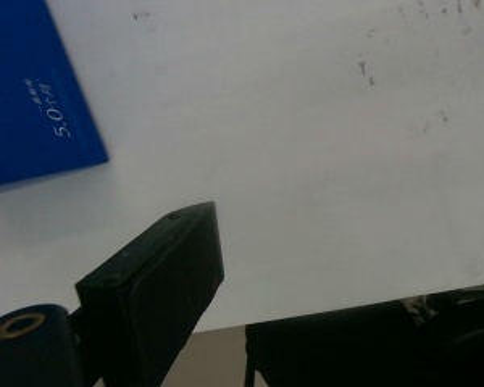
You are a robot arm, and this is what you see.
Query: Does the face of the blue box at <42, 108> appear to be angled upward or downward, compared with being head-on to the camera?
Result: Up.
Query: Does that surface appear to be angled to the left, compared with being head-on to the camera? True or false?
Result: False.
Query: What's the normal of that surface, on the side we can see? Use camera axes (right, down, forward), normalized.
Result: (0.89, -0.20, -0.40)
